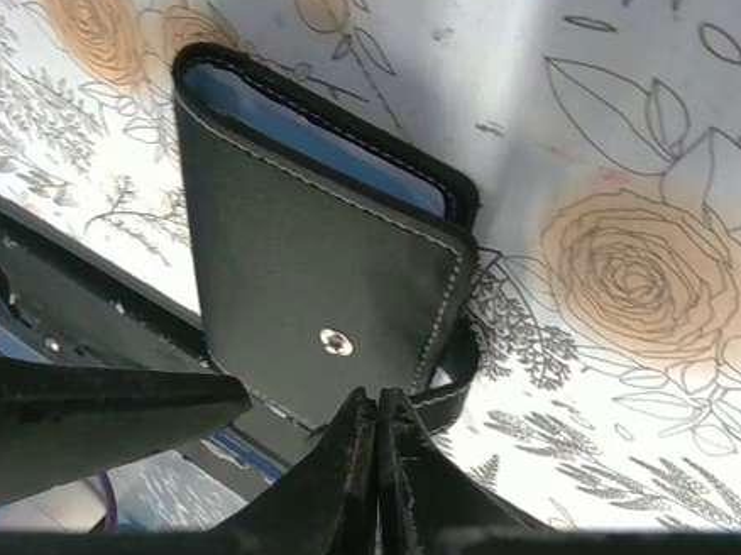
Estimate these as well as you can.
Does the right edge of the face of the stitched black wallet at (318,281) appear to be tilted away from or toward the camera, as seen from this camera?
toward
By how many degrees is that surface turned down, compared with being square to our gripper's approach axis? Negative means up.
-1
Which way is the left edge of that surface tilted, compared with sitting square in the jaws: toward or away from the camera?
away
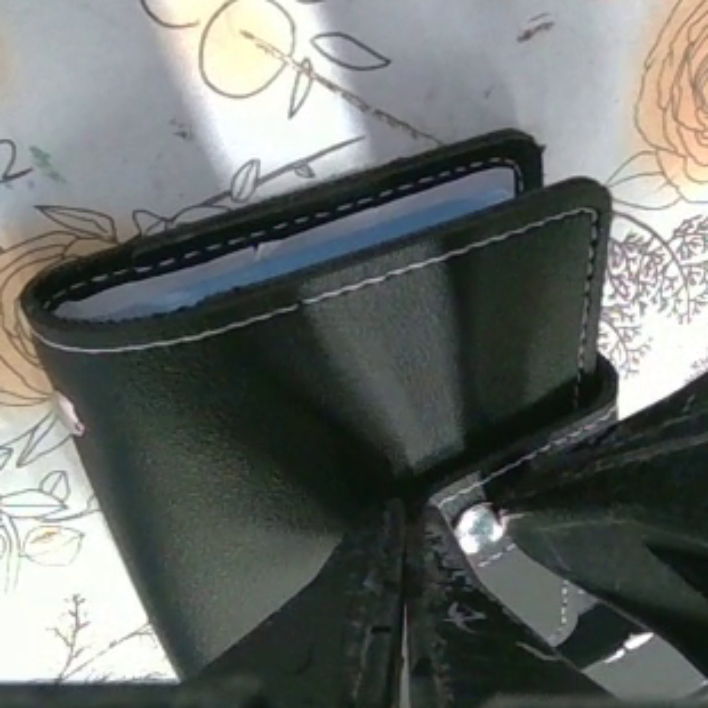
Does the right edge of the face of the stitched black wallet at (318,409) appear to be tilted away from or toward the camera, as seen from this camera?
away
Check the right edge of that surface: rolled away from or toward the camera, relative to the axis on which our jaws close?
away
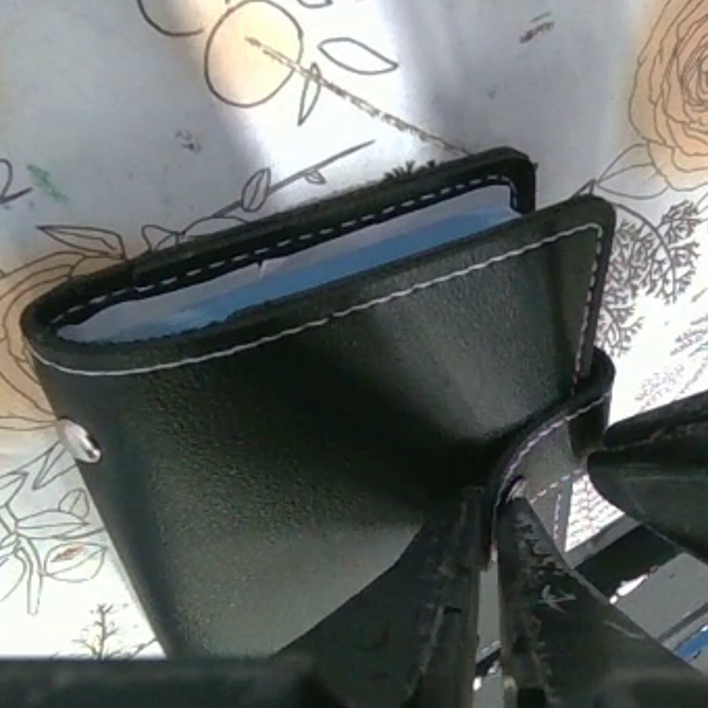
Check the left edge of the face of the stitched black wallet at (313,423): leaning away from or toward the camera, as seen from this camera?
toward
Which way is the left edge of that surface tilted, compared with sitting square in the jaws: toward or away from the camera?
toward
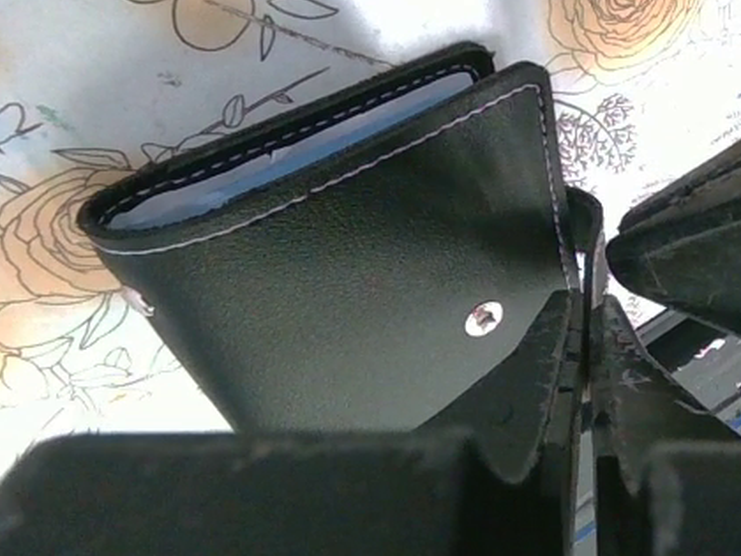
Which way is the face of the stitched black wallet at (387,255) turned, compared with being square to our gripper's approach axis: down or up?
up
